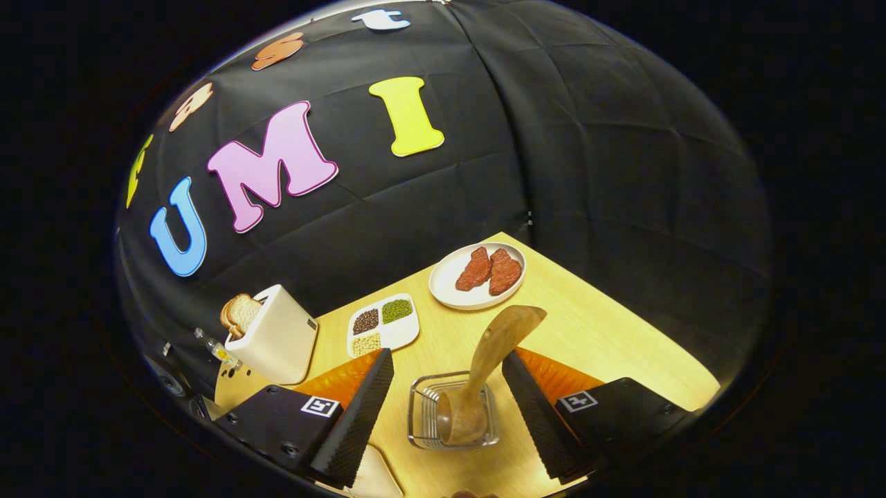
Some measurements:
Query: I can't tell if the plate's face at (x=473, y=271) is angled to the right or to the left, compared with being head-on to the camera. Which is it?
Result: Left.
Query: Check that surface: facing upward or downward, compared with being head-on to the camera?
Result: Up.
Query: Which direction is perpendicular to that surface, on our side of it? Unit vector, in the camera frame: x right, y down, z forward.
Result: x=-0.43, y=-0.75, z=-0.50
